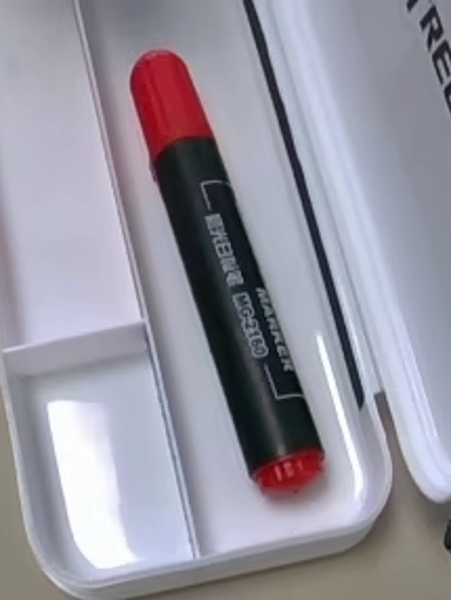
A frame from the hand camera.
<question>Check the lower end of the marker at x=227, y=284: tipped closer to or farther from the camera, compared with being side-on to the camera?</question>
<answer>Closer.</answer>
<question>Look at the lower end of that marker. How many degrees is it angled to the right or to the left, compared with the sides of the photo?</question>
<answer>18 degrees right.</answer>
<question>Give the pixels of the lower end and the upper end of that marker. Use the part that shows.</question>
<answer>x=296, y=492 and x=149, y=53</answer>
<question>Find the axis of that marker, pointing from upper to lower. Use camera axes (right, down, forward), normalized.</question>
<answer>[0.29, 0.85, -0.44]</answer>
